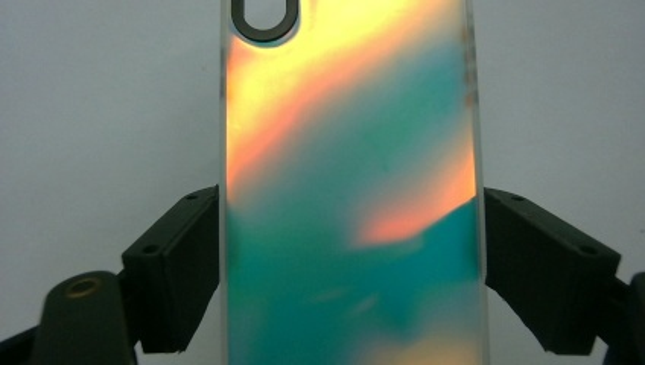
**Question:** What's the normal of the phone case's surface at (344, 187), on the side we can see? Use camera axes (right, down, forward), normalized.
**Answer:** x=0.02, y=-0.07, z=-1.00

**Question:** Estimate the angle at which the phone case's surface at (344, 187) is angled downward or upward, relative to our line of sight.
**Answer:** 3° up

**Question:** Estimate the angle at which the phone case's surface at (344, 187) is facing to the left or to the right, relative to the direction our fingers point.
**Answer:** 1° right

